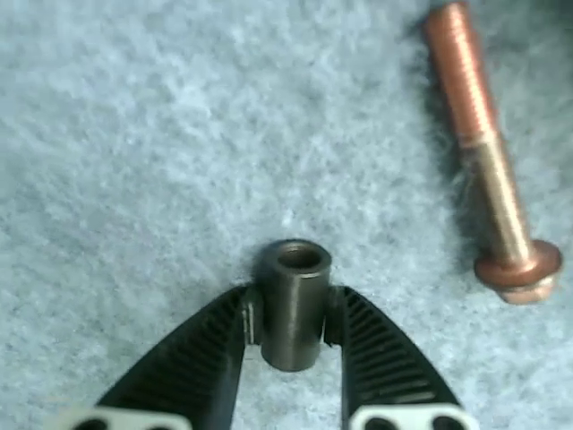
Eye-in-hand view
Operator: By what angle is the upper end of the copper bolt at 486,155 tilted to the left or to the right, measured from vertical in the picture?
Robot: To the left by 17 degrees
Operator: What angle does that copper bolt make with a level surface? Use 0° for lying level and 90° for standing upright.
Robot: 4 degrees
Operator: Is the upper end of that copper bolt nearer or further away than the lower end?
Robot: Nearer
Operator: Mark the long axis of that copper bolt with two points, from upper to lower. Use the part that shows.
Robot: 441,7 and 531,302
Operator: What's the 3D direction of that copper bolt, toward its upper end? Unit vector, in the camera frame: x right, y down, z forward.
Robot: (-0.43, -0.84, -0.32)
